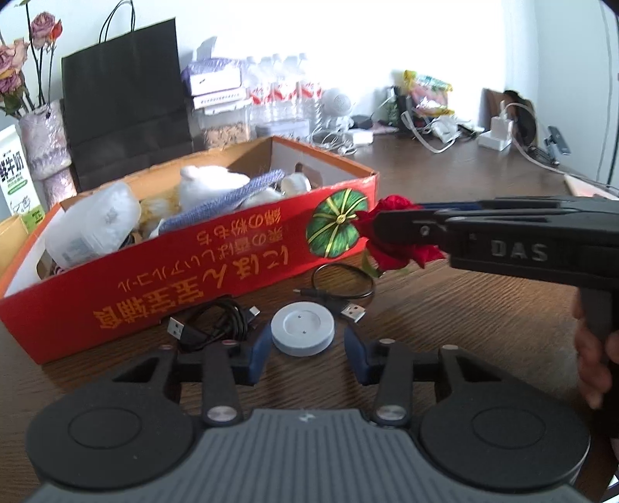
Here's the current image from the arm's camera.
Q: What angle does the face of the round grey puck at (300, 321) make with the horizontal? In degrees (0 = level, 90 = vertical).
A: 6°
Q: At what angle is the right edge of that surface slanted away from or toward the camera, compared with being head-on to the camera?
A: toward by 5°
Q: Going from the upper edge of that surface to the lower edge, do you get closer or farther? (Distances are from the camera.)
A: closer
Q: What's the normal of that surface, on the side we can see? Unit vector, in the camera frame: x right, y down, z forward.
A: [-0.04, -0.77, -0.64]
